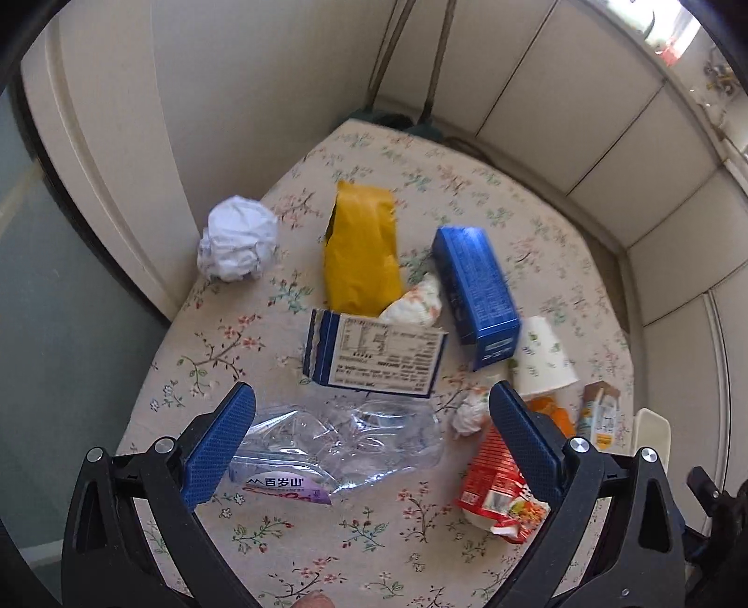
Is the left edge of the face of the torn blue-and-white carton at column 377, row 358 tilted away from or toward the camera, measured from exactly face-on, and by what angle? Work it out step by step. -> Normal (right, down, forward): (0.15, 0.15, -0.98)
Result: 10 degrees toward the camera.
